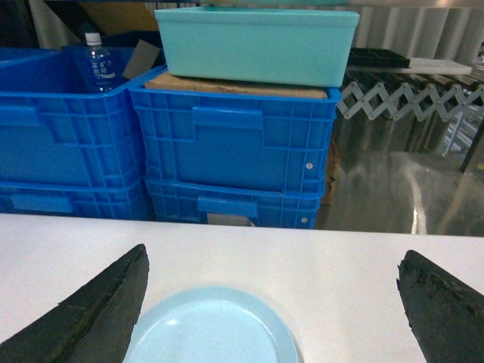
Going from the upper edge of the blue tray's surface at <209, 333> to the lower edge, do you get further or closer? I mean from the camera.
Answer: Closer.
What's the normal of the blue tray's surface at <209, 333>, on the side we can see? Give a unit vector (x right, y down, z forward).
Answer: [0.00, -0.85, -0.52]
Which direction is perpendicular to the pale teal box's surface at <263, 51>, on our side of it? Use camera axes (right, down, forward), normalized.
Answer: [-0.24, 0.55, -0.80]
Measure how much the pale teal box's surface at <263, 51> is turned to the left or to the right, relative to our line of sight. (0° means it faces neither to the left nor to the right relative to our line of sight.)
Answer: Left by 11°.
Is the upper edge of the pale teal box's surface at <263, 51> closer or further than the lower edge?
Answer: Closer.
